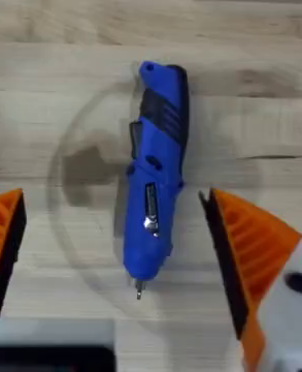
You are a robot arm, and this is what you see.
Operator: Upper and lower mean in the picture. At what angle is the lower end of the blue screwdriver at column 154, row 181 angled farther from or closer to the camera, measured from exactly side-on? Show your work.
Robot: Ends: lower column 137, row 298; upper column 170, row 63
Axis, upper to lower (right, down, forward): x=-0.14, y=0.99, z=0.08
Result: 4° farther from the camera
